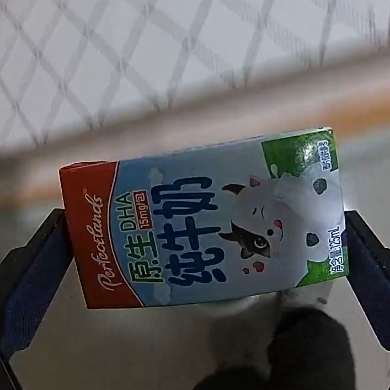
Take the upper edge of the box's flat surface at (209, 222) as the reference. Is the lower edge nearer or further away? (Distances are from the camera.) further away
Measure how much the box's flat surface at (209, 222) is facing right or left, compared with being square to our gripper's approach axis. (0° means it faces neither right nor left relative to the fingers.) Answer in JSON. {"direction": "left", "degrees": 4}
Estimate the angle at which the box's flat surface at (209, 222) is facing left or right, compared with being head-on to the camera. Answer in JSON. {"direction": "left", "degrees": 3}
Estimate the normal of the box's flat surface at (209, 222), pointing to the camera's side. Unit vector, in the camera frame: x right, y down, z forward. (-0.09, 0.13, -0.99)
